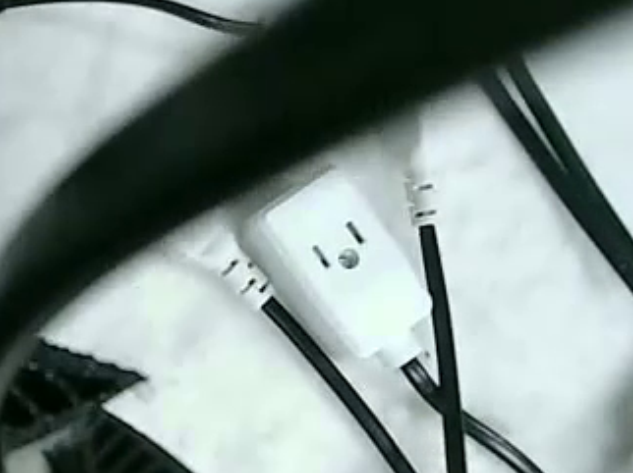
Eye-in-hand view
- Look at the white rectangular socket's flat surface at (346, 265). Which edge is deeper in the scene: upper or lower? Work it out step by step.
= Normal (right, down, forward): x=0.38, y=-0.28, z=-0.88
Result: upper
